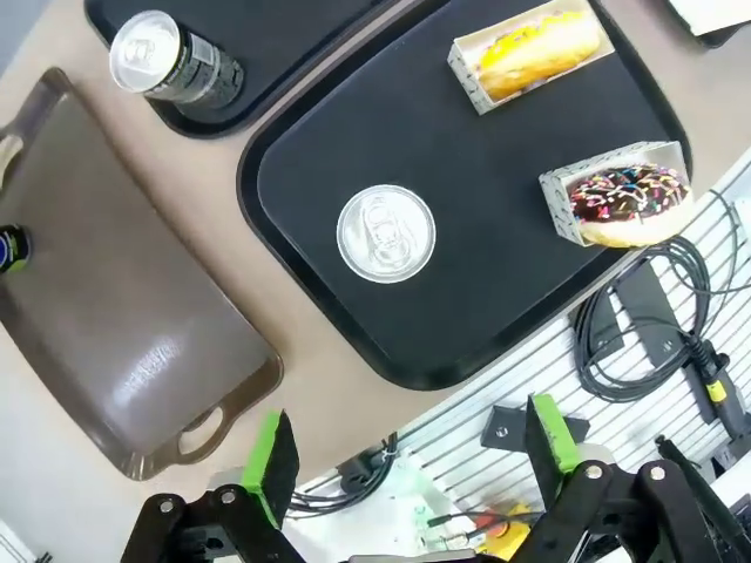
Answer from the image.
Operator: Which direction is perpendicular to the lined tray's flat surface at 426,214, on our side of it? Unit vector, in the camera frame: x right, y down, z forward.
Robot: (-0.07, 0.27, -0.96)
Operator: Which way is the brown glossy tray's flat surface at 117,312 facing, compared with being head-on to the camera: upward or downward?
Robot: down
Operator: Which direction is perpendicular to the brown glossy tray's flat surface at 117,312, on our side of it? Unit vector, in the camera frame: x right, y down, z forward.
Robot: (-0.07, 0.27, -0.96)
